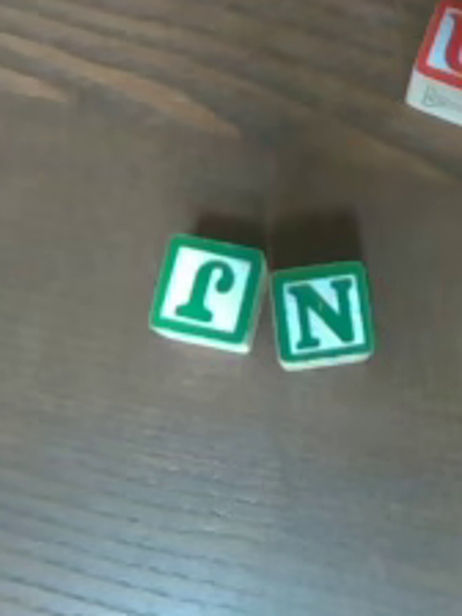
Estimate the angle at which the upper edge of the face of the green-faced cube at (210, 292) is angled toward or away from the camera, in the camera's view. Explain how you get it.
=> Normal (right, down, forward): [-0.10, -0.12, -0.99]
Result: 8° away from the camera
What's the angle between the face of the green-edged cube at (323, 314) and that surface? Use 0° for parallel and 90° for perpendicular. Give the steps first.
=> Normal (right, down, forward): [-0.09, -0.10, -0.99]
Other normal: [-0.10, -0.12, -0.99]
Result: 1°
